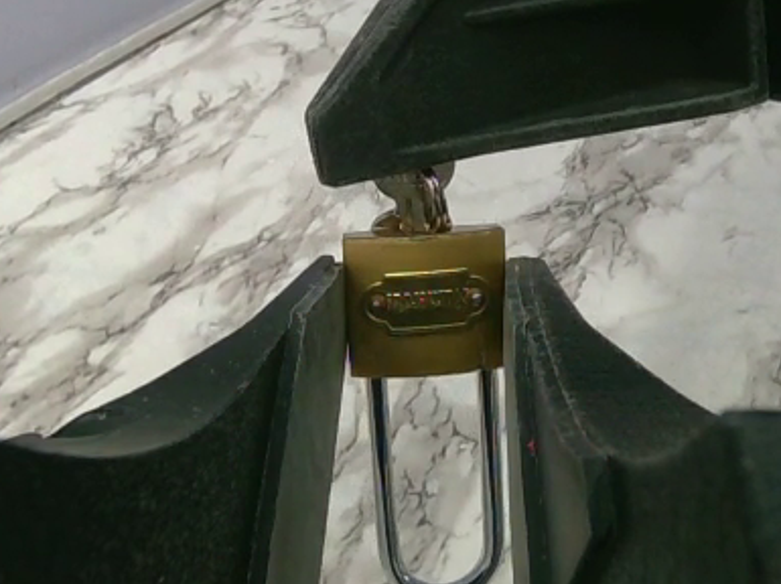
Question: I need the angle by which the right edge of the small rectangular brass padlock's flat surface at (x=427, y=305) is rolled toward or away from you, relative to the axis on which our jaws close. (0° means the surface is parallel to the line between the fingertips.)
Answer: 4° away

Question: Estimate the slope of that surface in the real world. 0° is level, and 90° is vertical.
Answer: 52°

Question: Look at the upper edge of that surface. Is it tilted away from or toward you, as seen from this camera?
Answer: toward

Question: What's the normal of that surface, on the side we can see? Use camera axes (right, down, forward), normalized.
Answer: [-0.02, 0.16, -0.99]

